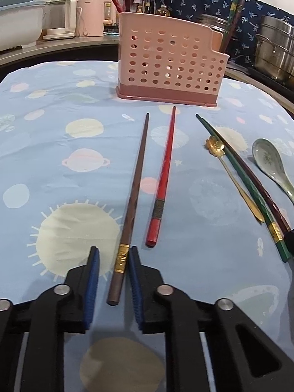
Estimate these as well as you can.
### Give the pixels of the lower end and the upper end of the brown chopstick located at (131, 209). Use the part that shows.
(111, 305) and (147, 113)

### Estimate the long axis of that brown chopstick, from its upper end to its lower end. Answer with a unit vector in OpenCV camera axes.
(-0.09, 0.73, -0.67)

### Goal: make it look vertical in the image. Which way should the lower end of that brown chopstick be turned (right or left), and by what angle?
Turn it right by 11 degrees.

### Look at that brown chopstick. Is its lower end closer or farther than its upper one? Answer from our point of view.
Closer.

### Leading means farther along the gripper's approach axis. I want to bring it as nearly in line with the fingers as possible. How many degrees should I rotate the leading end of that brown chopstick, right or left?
Turn it left by 14 degrees.

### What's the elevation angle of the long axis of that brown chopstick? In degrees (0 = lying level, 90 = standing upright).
1 degree.

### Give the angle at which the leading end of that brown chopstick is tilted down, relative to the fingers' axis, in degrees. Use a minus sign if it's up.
-35

